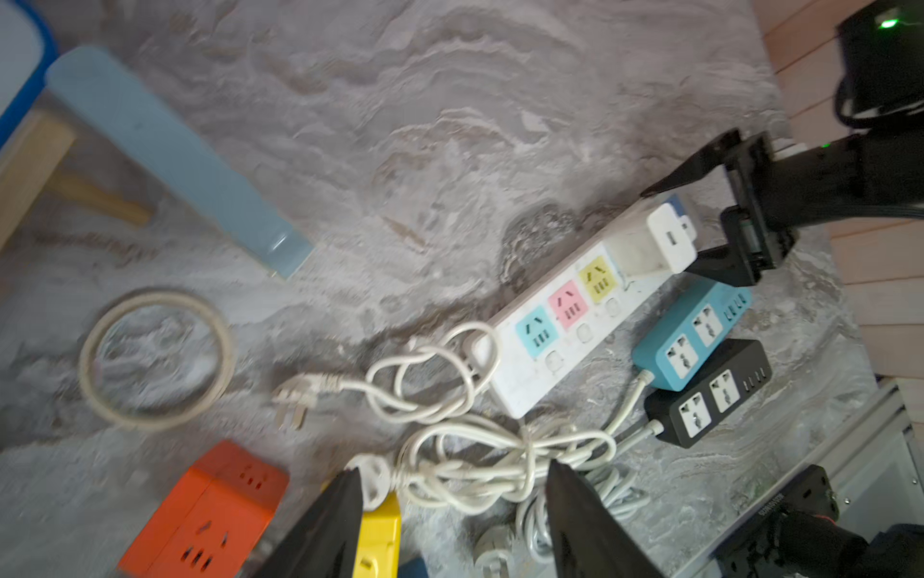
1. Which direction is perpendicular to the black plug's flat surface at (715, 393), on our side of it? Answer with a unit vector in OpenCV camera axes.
(0.29, -0.11, -0.95)
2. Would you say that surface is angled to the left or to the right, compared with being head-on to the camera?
right
